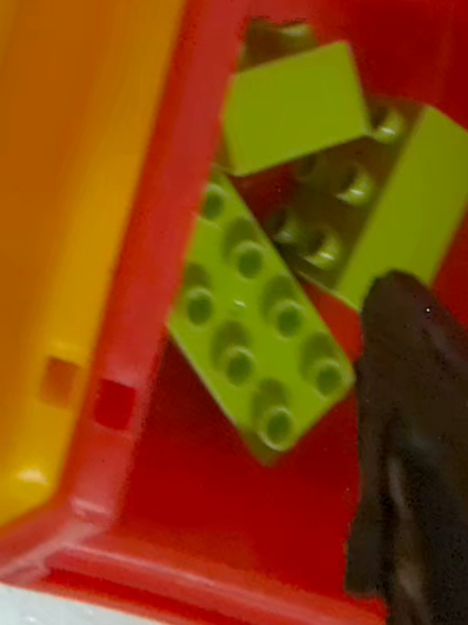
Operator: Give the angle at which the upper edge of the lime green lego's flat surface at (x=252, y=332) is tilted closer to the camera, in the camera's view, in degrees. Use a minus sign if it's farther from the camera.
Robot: 29
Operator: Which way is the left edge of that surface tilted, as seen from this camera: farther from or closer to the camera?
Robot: closer to the camera
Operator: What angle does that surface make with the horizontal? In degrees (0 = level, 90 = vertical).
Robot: 7°
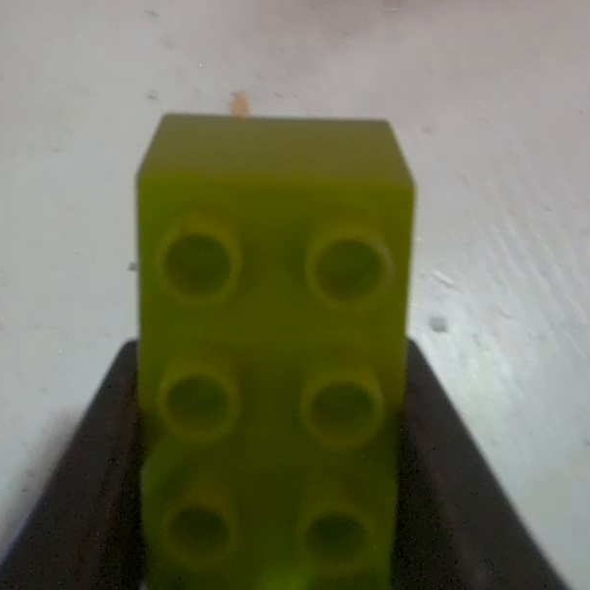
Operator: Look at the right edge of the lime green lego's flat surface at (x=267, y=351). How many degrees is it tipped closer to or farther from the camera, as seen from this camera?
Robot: 0°
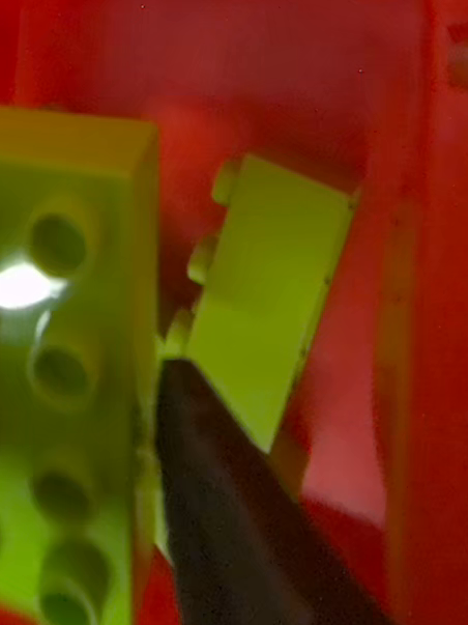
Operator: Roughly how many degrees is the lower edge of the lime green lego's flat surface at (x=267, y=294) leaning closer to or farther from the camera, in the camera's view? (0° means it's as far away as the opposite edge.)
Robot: farther from the camera by 15°
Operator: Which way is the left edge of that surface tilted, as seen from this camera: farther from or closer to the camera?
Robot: farther from the camera
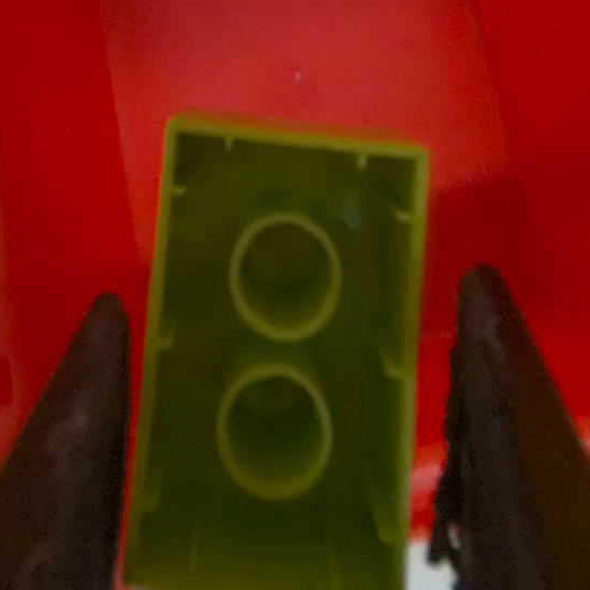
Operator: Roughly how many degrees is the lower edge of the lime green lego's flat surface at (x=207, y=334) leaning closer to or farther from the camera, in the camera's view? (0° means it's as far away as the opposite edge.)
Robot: farther from the camera by 13°
